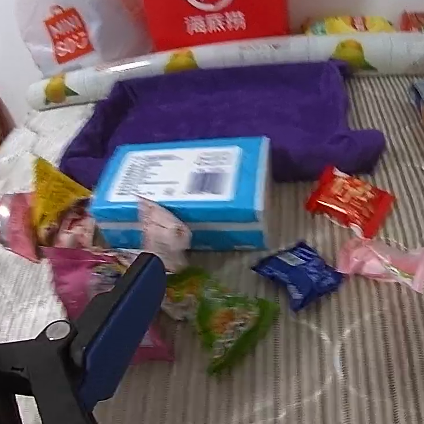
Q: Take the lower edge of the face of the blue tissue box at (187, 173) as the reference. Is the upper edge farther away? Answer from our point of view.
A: Yes.
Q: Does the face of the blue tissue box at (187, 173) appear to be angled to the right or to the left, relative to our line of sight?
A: To the left.
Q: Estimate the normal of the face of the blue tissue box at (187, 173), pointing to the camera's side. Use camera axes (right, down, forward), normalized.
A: x=-0.23, y=-0.64, z=-0.74
